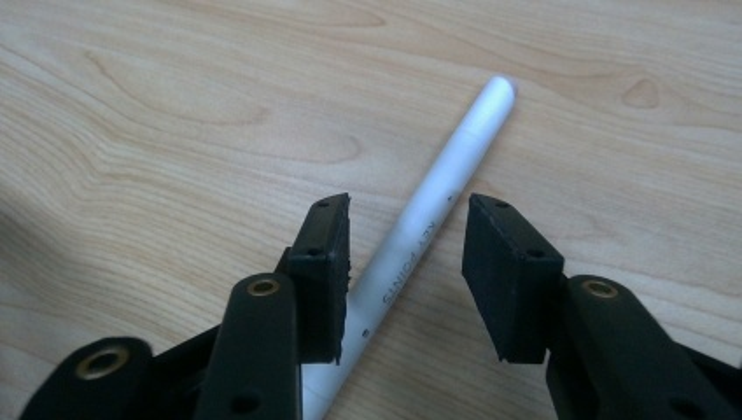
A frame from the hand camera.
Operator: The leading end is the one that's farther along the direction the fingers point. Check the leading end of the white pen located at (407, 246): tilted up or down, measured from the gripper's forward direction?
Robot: Up
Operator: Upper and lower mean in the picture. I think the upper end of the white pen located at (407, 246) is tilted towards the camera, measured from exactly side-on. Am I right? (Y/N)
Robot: N
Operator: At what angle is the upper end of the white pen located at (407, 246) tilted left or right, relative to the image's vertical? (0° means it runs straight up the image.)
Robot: Right by 31°
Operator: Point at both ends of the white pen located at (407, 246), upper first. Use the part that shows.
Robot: (506, 78) and (304, 419)
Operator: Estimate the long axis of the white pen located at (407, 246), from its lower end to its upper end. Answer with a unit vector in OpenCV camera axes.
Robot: [0.52, -0.80, 0.30]
